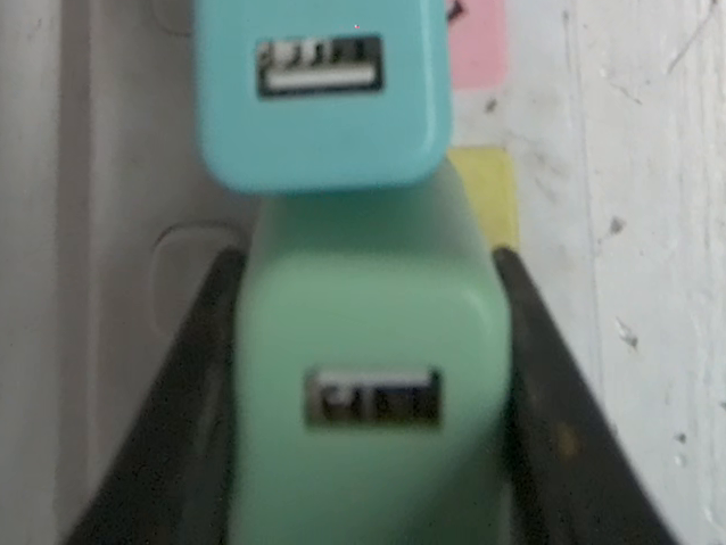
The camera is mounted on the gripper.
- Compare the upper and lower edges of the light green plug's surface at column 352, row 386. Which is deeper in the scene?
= Lower.
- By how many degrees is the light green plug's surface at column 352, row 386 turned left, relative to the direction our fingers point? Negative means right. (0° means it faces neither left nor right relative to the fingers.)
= 2
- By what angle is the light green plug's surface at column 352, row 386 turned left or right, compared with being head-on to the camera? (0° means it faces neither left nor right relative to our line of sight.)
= Left by 2°.
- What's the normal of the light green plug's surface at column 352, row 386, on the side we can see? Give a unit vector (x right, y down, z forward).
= x=-0.02, y=0.41, z=-0.91
